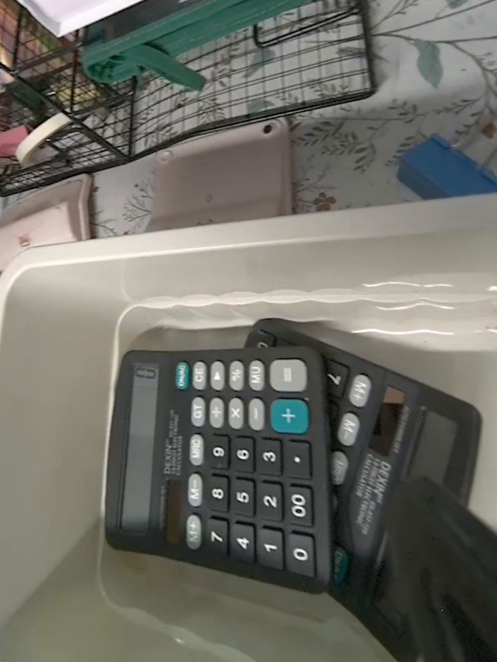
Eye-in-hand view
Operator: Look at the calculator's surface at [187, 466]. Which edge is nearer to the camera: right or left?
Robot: The right edge.
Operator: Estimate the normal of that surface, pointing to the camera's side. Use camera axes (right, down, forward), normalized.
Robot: (-0.36, -0.14, -0.92)
